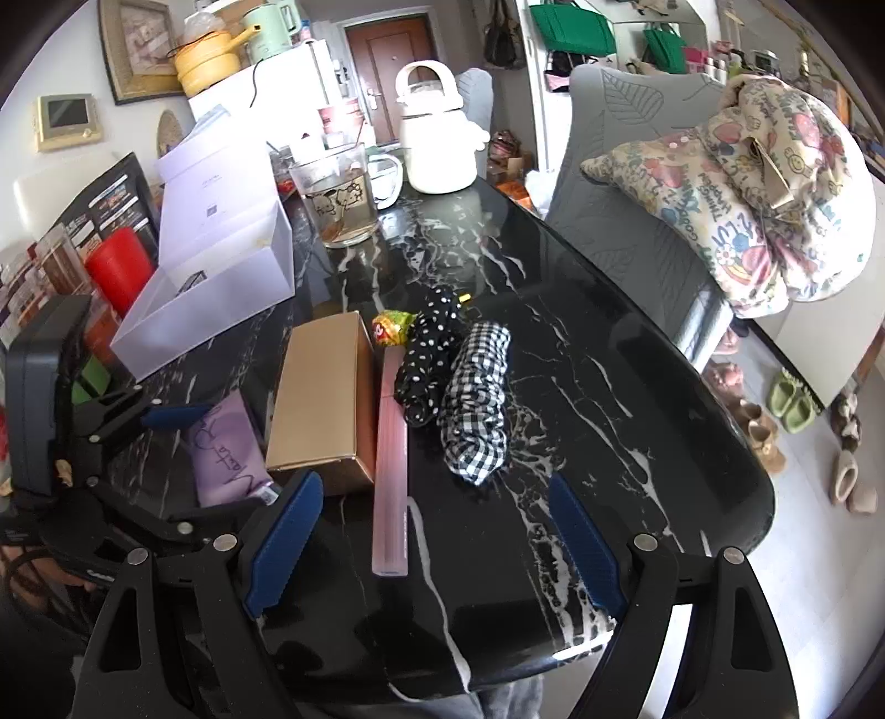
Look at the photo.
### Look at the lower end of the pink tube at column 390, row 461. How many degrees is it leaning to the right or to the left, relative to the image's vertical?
0 deg.

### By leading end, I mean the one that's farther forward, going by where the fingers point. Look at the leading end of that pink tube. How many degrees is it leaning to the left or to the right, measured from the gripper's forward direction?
5 deg left.

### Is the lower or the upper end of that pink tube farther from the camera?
Upper.

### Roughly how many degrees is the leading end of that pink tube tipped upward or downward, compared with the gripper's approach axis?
34 deg up.

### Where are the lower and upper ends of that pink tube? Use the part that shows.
column 391, row 576 and column 392, row 346

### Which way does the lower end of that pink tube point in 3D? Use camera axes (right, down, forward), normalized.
(0.08, 0.72, -0.69)

